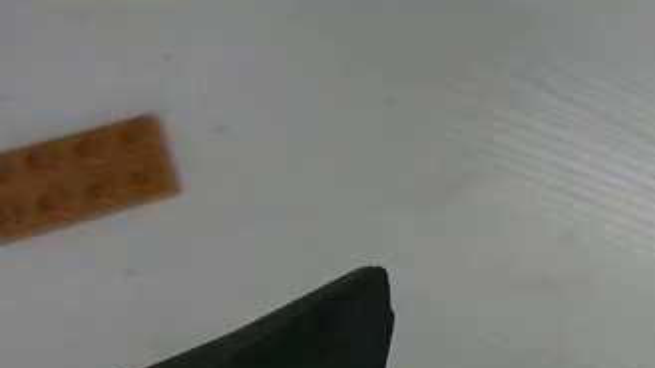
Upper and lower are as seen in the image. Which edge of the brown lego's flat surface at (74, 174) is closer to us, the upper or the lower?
Lower.
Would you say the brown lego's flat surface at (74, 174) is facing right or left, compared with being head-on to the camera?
Left.
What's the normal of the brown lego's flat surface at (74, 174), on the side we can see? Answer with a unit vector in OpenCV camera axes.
[-0.22, -0.16, -0.96]
